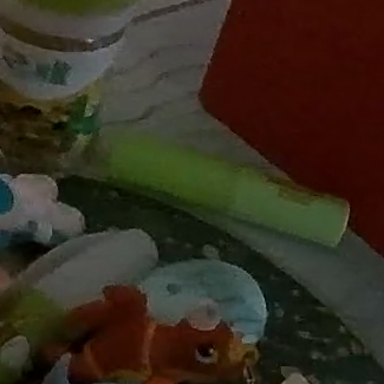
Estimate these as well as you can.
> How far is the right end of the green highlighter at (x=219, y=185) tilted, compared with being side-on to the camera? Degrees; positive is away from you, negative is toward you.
5
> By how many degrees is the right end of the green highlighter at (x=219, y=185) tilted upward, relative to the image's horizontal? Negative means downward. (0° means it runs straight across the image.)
-19
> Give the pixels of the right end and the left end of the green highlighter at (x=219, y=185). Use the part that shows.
(x=345, y=229) and (x=91, y=143)
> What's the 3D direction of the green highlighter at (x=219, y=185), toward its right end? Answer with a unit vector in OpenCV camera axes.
x=0.95, y=0.32, z=0.06
